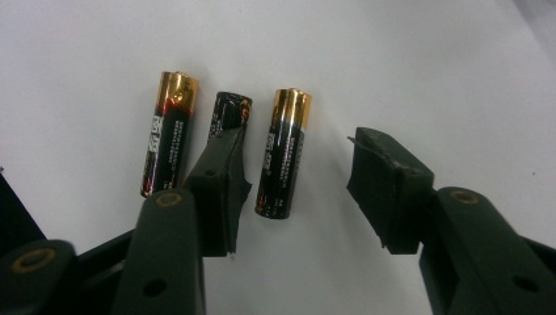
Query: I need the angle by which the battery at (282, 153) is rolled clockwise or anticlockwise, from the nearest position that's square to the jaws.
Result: clockwise by 12°
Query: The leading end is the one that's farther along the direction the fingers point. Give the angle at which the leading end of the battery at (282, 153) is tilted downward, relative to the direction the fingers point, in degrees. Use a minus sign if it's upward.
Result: -74
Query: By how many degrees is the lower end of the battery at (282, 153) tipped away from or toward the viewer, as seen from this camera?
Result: away by 1°
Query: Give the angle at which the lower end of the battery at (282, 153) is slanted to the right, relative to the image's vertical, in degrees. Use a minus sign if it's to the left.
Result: -12
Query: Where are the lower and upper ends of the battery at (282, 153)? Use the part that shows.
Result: (269, 218) and (296, 88)
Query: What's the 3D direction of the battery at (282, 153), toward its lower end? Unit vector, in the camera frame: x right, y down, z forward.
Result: (-0.20, 0.98, 0.03)
